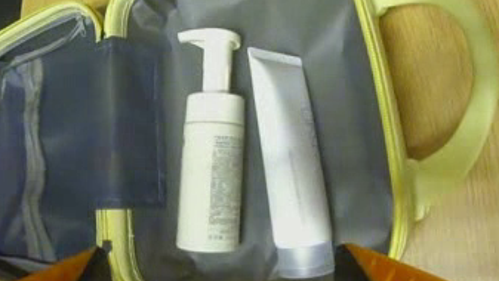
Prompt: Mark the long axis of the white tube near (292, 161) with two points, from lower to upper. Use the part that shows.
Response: (308, 277) and (272, 45)

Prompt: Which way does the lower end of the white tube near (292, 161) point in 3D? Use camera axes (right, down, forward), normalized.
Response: x=0.12, y=0.98, z=-0.14

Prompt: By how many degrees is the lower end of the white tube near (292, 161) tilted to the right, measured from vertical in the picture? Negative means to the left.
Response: 9

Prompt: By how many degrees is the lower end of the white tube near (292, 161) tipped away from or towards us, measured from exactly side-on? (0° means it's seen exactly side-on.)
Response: Towards by 5 degrees.

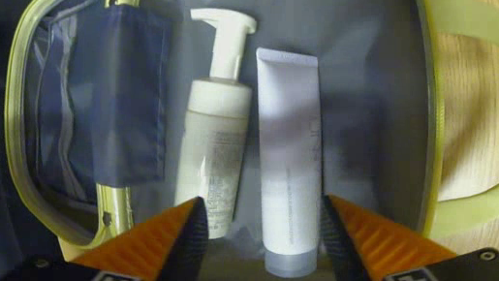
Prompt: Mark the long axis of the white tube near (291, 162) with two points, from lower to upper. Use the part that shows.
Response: (289, 276) and (289, 47)

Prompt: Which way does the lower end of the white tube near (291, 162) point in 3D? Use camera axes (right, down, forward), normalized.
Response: x=0.01, y=0.99, z=0.12

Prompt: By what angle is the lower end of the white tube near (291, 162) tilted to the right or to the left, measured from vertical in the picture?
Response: 0 degrees.

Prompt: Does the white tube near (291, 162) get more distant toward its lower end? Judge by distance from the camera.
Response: Yep.

